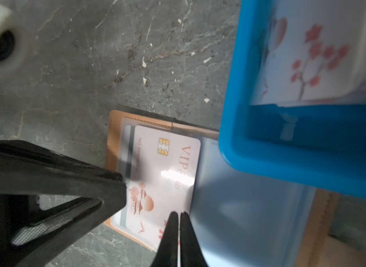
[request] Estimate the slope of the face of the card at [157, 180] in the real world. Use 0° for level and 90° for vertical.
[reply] 1 deg
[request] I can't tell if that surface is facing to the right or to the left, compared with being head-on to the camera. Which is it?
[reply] to the left
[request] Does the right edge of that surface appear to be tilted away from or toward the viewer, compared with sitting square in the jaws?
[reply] toward the viewer
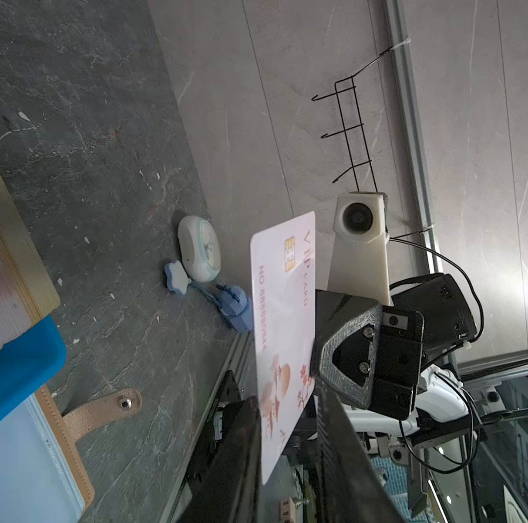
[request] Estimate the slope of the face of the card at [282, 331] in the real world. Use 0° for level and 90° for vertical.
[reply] 25 deg
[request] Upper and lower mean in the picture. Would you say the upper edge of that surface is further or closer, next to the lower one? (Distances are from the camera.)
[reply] closer
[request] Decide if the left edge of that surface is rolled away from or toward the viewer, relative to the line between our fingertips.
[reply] toward the viewer
